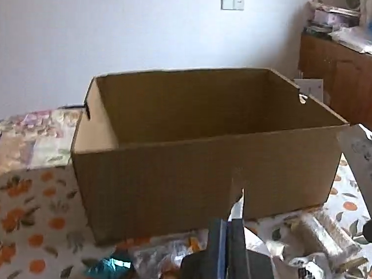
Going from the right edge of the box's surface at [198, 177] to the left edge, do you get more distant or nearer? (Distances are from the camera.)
Nearer
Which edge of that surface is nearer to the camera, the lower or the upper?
Upper
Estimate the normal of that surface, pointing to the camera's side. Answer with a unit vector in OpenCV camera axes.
x=0.20, y=0.52, z=-0.83
